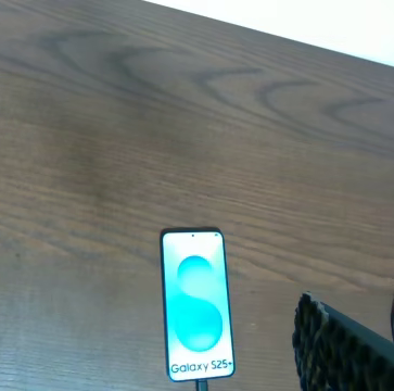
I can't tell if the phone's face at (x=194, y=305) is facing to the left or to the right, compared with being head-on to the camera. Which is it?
Right.
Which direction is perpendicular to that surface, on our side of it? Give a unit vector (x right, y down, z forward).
x=0.32, y=-0.22, z=-0.92
